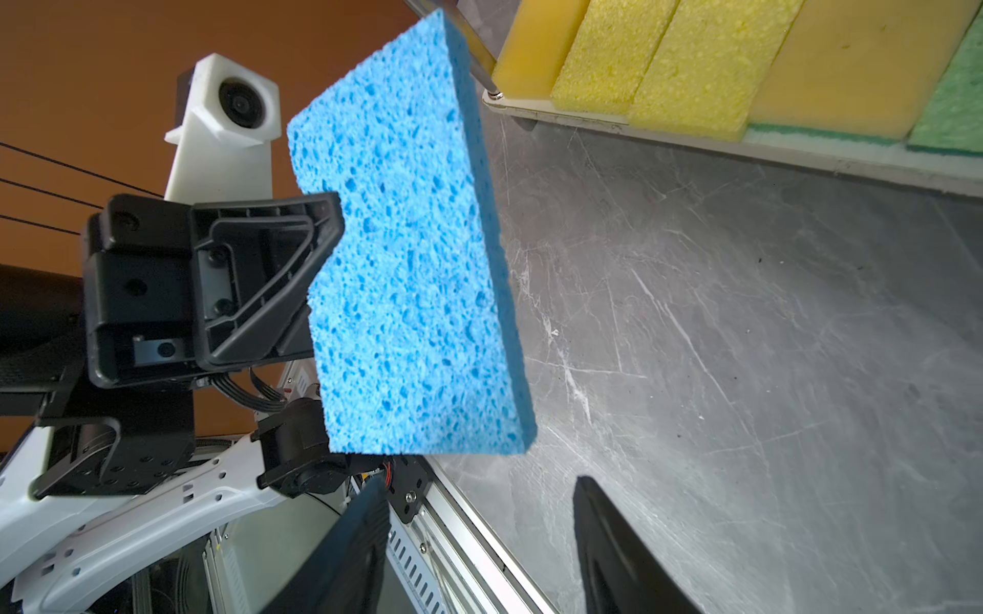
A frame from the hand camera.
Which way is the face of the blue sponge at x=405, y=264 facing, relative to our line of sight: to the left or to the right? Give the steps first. Normal (right, down, forward): (-0.43, 0.06, -0.90)
Result: To the left
